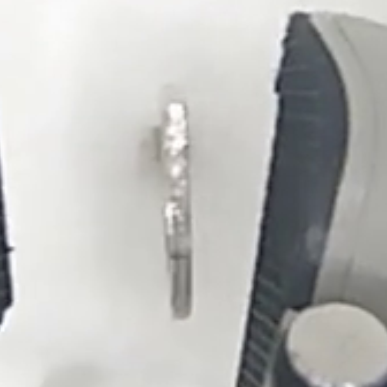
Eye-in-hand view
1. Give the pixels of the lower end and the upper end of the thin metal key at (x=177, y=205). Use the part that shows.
(x=183, y=319) and (x=171, y=93)
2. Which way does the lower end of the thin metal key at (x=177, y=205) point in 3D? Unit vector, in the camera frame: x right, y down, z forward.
x=0.05, y=0.96, z=0.27
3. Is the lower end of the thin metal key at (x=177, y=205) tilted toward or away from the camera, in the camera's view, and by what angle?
Away by 16°
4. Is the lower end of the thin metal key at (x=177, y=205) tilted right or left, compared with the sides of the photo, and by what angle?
Right by 3°
